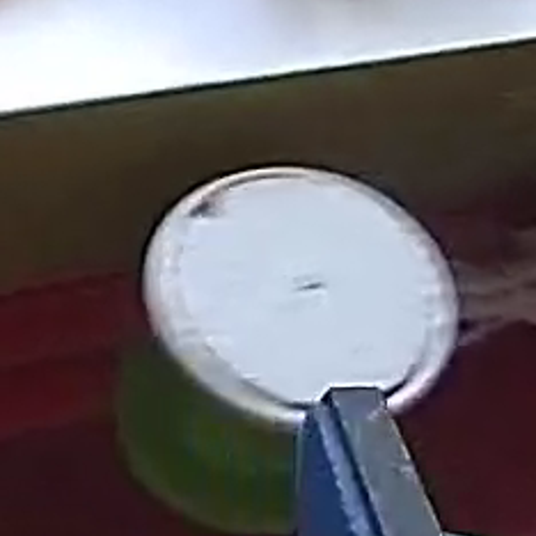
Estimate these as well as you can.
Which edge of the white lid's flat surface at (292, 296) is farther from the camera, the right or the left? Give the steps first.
Normal (right, down, forward): (0.22, -0.56, -0.80)
Result: right

